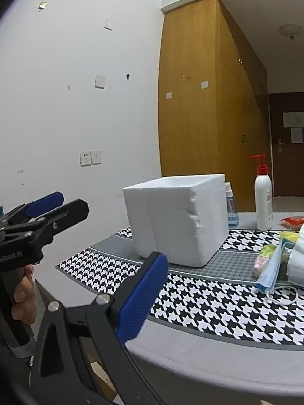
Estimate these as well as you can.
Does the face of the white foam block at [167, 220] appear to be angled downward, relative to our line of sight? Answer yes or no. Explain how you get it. Normal (right, down, forward): x=-0.61, y=0.25, z=-0.75
Result: Yes.
